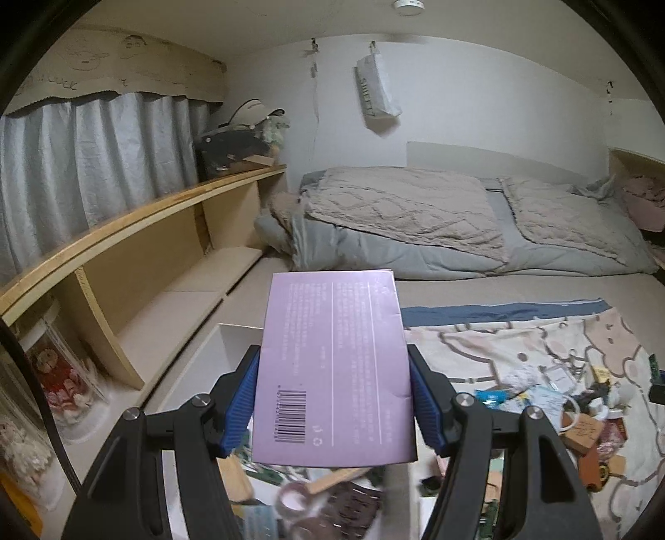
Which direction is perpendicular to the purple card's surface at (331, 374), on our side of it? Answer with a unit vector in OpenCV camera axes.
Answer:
x=-0.03, y=-0.66, z=-0.75
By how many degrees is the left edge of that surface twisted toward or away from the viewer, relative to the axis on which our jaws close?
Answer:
away by 3°
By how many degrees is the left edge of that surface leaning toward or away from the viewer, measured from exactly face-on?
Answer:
away by 2°
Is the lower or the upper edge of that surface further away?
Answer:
upper
